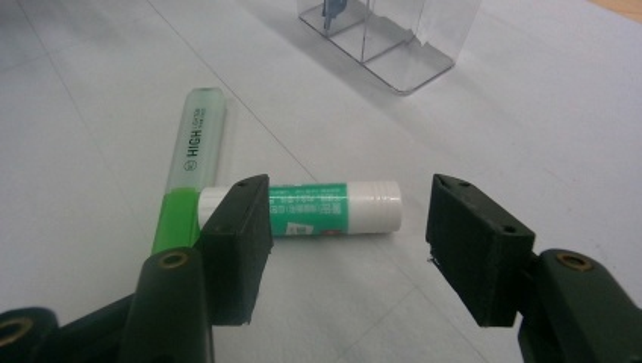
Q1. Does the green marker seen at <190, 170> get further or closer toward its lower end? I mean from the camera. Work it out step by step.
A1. Ends: lower <170, 255>; upper <211, 86>
Axis, upper to lower (right, down, forward): (0.02, 0.83, -0.56)
Result: closer

